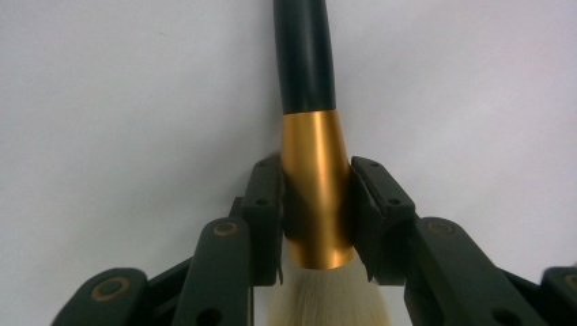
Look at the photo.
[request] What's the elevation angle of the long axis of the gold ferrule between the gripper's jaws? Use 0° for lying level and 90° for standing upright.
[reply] 6°
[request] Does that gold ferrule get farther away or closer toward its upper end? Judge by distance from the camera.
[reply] closer
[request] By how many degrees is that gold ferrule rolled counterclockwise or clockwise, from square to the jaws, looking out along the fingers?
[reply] 4° CCW
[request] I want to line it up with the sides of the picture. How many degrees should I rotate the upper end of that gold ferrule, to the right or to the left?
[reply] turn it 3° right
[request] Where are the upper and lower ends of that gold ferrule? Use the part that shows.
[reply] column 310, row 112 and column 318, row 269
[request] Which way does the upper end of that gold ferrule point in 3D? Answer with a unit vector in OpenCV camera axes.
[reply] x=-0.06, y=-0.99, z=-0.10
